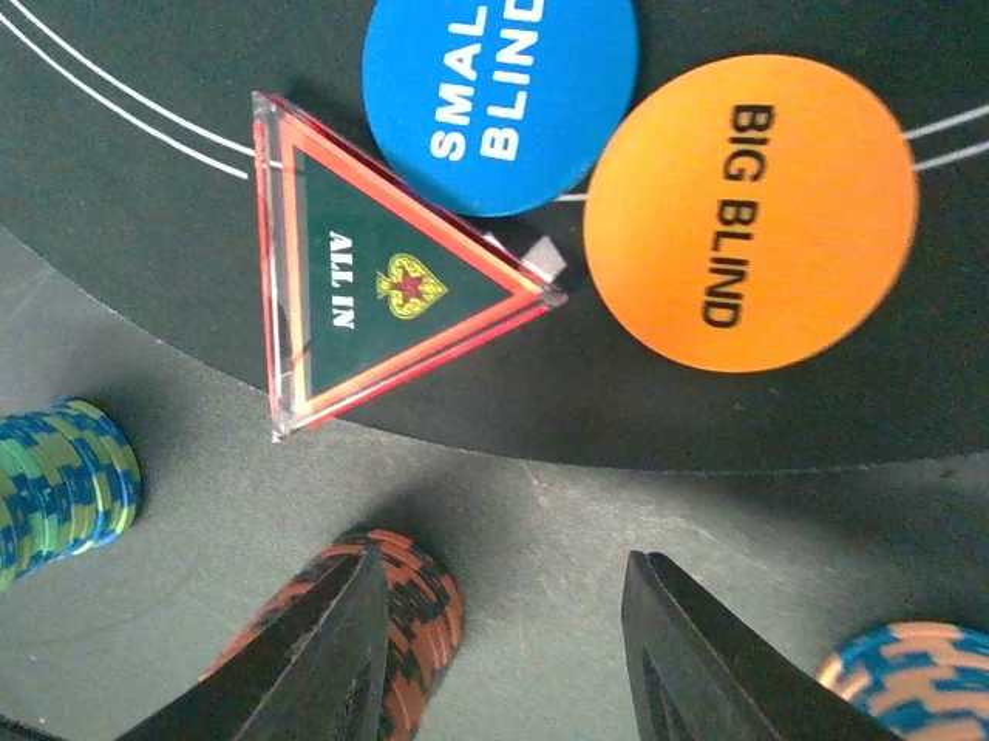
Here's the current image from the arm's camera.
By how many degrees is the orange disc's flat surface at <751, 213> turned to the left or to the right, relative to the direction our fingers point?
to the left by 18 degrees
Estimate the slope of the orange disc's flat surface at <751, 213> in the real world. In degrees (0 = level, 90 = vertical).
2 degrees
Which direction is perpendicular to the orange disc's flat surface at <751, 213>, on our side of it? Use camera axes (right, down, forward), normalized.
(-0.32, 0.23, -0.92)
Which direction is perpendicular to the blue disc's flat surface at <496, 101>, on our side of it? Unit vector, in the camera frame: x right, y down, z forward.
(-0.30, 0.27, -0.92)
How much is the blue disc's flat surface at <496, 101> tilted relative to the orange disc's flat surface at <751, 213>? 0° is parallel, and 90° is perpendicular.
3 degrees
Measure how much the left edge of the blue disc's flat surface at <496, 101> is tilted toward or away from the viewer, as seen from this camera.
away from the viewer by 17 degrees
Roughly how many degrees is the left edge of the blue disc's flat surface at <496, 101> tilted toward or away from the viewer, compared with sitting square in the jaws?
away from the viewer by 17 degrees
